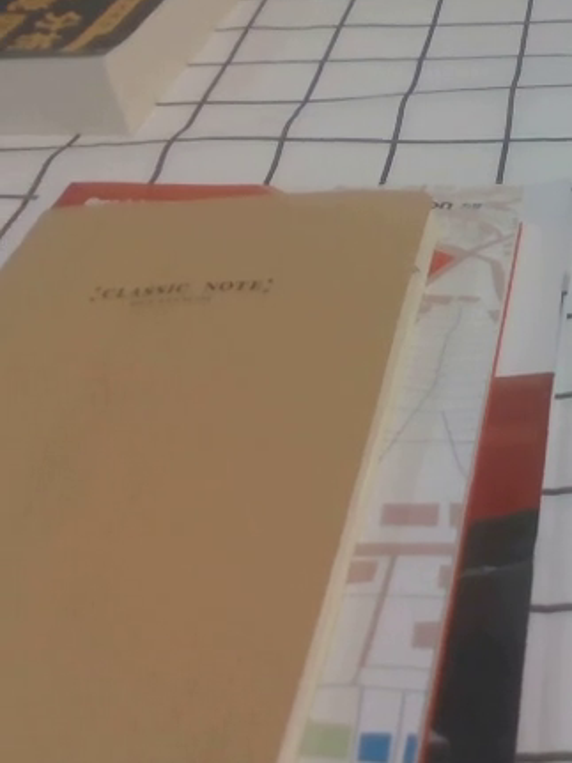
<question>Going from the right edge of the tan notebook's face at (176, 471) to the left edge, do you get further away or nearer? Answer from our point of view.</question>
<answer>Further away</answer>
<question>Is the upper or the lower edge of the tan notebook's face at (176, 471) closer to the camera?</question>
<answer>The lower edge</answer>
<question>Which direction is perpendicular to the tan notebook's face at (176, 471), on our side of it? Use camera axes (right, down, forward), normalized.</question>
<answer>(-0.22, -0.73, -0.64)</answer>
